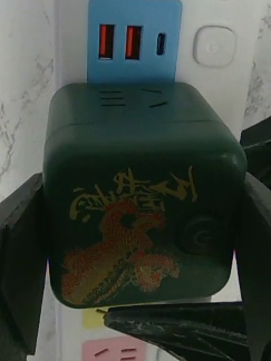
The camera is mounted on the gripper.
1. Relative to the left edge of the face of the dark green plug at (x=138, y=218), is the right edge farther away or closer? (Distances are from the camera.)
Farther away
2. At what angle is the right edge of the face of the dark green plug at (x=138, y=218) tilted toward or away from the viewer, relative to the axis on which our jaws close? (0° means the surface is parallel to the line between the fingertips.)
Away by 9 degrees
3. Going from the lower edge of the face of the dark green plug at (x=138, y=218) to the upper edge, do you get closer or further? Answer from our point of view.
Closer
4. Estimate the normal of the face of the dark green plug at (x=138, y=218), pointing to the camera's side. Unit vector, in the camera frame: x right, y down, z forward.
[0.13, 0.44, -0.89]
